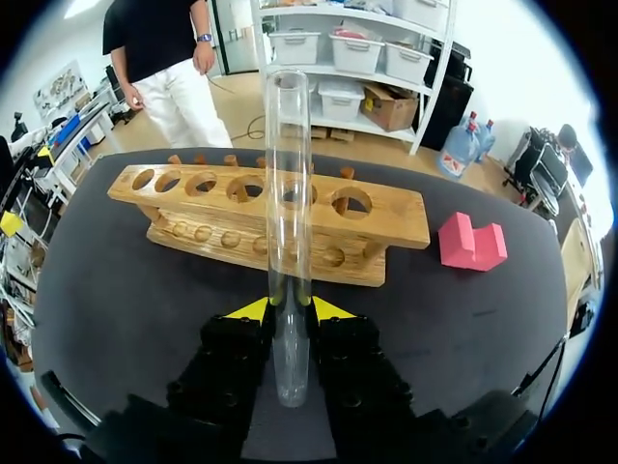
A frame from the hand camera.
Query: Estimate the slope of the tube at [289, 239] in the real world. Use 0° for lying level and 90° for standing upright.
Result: 35 degrees
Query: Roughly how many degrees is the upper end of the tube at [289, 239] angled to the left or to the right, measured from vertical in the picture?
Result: 0 degrees
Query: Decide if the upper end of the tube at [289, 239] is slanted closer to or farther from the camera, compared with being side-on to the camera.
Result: closer to the camera
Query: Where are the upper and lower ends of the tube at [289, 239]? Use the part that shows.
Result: [290, 70] and [291, 407]
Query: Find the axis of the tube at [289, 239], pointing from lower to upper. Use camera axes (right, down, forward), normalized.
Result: [0.01, -0.99, -0.11]
